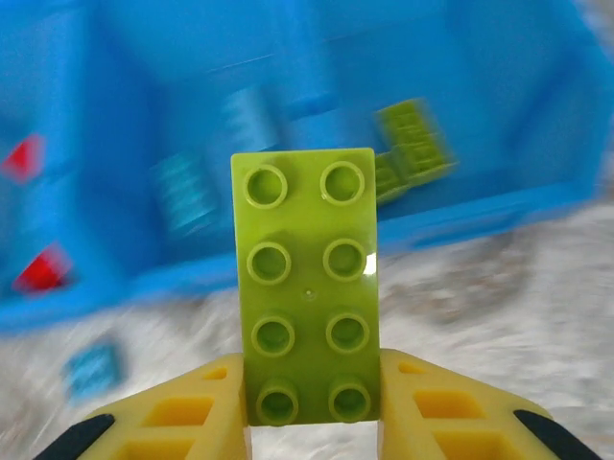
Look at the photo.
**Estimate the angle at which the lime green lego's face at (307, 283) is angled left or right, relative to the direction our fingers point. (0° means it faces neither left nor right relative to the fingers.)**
right by 2 deg

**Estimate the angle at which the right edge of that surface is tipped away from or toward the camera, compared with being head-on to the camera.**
away by 1 deg

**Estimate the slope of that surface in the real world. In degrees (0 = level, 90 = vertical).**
23 deg

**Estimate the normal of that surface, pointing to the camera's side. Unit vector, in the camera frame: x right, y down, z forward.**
(0.02, 0.05, -1.00)

